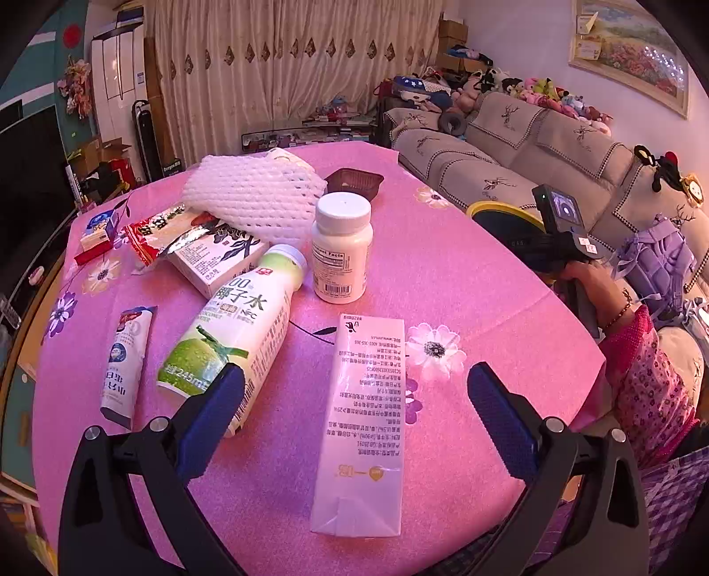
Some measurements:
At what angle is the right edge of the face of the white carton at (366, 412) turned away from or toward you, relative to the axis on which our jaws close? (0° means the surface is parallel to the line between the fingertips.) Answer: away by 2°
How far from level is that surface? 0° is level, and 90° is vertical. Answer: 2°
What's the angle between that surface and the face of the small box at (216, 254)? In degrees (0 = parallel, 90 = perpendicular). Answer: 8°
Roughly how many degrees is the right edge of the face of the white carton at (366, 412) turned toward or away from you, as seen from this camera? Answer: away by 6°
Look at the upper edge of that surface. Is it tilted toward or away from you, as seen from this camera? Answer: away
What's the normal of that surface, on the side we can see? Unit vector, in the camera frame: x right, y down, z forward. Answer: (0.06, -0.67, -0.74)
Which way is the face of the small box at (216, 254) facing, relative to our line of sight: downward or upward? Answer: up
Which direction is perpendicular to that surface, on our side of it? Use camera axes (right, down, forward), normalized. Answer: (0.18, -0.62, -0.76)
